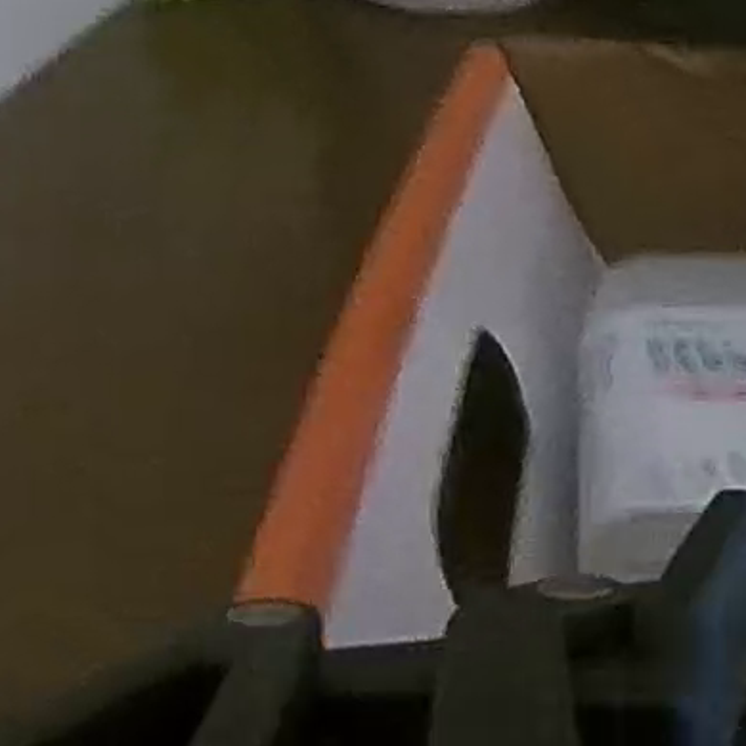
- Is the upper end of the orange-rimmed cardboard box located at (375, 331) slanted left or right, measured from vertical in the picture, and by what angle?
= 21 deg right.
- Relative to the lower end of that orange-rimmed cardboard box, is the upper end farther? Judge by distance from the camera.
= Yes.
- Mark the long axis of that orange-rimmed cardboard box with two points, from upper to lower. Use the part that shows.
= (491, 48) and (273, 618)
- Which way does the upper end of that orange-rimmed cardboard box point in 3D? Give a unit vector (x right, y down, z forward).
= (0.21, -0.55, 0.81)
